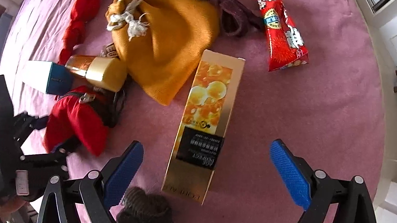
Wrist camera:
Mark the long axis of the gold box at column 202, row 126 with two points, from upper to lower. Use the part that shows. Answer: column 222, row 52 and column 182, row 198
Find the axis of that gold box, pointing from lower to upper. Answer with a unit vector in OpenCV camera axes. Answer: x=0.27, y=-0.96, z=0.04
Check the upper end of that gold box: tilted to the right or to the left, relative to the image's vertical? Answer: to the right
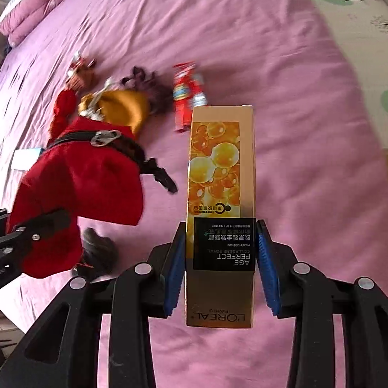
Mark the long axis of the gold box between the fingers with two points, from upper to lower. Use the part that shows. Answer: column 221, row 105 and column 222, row 328
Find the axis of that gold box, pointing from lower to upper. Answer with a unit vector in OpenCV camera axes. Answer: x=0.02, y=-0.99, z=0.14
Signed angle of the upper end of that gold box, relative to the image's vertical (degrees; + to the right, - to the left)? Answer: 0
